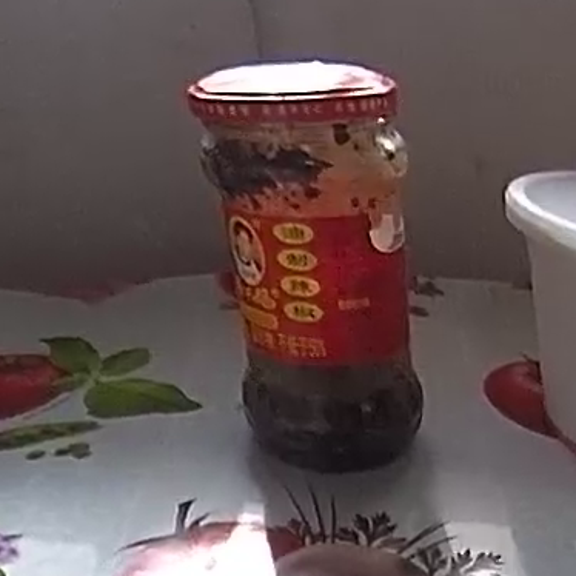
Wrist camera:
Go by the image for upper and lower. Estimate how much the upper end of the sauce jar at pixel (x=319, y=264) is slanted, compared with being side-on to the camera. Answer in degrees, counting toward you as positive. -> 20
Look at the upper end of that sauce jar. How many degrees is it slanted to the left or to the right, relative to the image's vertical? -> 7 deg left
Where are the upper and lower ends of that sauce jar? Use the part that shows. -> (x=285, y=62) and (x=337, y=470)
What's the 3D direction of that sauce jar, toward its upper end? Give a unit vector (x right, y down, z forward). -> [-0.08, -0.93, -0.35]
